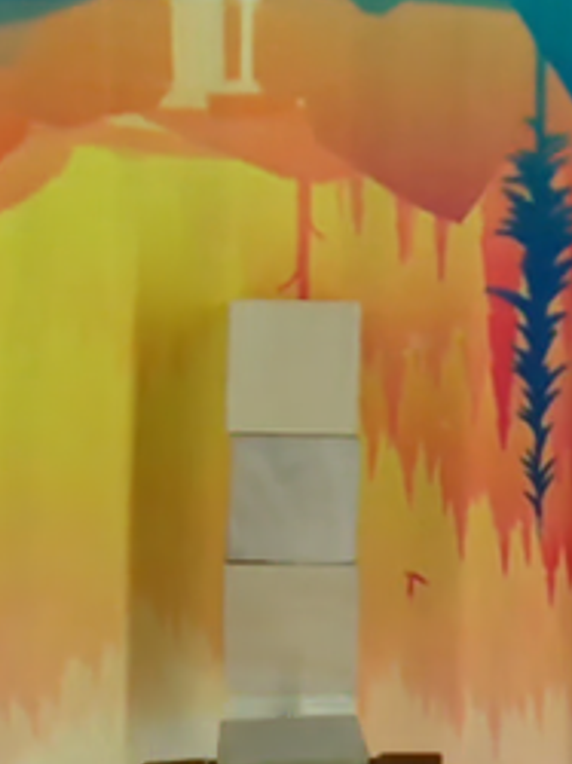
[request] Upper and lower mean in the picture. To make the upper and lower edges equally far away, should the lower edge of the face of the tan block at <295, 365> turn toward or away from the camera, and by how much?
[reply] turn it away from the camera by 2°
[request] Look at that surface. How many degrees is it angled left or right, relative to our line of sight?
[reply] right by 2°
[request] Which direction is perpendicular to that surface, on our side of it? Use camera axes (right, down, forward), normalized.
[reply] [0.03, -0.03, -1.00]
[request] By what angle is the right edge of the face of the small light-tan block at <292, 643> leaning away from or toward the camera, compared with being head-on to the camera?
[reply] away from the camera by 2°
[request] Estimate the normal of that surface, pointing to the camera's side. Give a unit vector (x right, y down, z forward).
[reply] [0.03, 0.03, -1.00]
